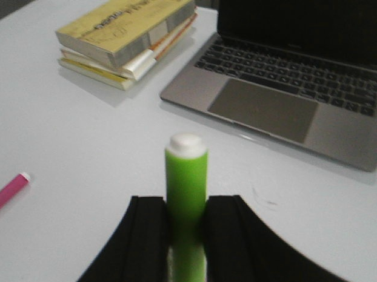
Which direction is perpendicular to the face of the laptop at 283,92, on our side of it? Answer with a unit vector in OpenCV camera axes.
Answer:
x=-0.05, y=-0.65, z=-0.76
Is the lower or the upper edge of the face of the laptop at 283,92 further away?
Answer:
upper
